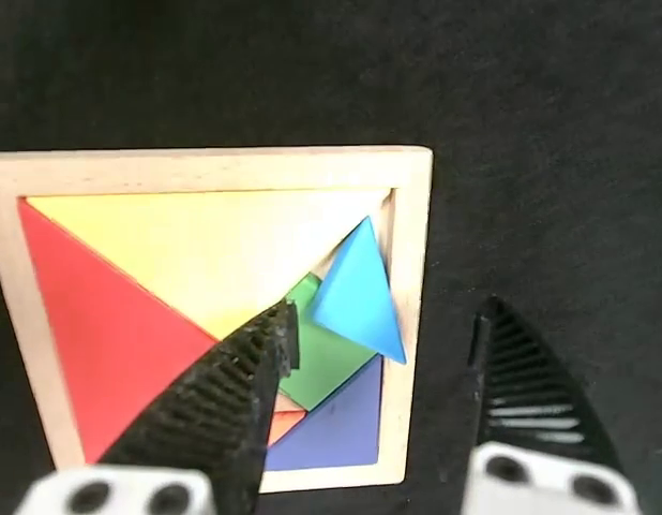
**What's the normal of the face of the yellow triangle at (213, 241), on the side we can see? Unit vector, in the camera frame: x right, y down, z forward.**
[0.10, 0.36, -0.93]

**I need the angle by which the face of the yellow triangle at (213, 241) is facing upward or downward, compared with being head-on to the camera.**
19 degrees downward

